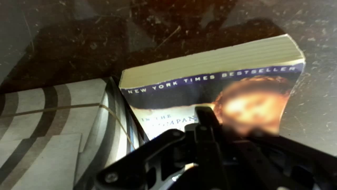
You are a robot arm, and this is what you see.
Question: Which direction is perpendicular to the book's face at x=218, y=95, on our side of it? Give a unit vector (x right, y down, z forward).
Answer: (-0.02, 0.64, -0.77)

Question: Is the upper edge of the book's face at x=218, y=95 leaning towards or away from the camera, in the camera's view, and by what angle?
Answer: Towards by 41°.

